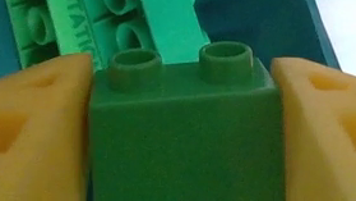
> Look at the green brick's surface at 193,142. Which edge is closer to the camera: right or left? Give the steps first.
Normal (right, down, forward): x=0.11, y=0.29, z=-0.95
Result: Left.
